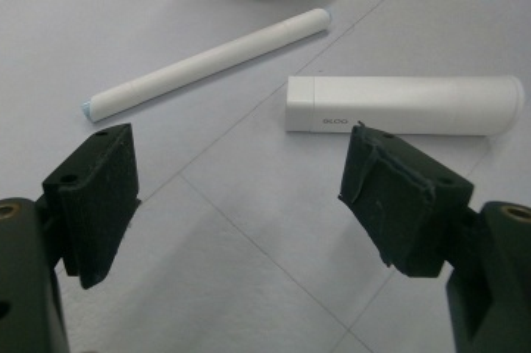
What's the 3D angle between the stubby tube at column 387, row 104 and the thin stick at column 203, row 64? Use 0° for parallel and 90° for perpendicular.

32 deg

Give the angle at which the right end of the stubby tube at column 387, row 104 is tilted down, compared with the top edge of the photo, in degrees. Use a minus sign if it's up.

1

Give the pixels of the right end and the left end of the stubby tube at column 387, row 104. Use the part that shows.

column 523, row 107 and column 286, row 102

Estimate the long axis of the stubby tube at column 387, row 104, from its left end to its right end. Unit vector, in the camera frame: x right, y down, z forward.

(1.00, 0.07, -0.06)

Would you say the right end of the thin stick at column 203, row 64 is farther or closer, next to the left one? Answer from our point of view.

farther

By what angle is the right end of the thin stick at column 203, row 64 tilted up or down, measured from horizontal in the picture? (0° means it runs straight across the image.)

up by 21 deg

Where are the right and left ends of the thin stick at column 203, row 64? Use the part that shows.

column 330, row 15 and column 83, row 112

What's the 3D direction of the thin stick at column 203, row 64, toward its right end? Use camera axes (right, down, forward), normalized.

(0.89, -0.39, 0.22)

